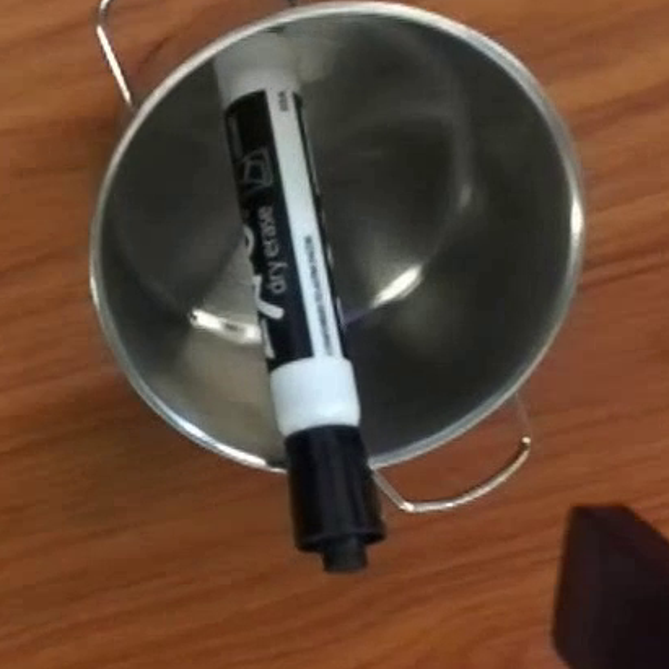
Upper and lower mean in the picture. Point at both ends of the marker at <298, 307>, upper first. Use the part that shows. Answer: <249, 36> and <346, 571>
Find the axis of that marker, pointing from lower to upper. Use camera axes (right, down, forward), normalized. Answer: [-0.18, -0.94, 0.29]
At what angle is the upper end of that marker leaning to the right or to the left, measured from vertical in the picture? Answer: 10° to the left
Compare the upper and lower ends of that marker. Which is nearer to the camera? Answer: the lower end
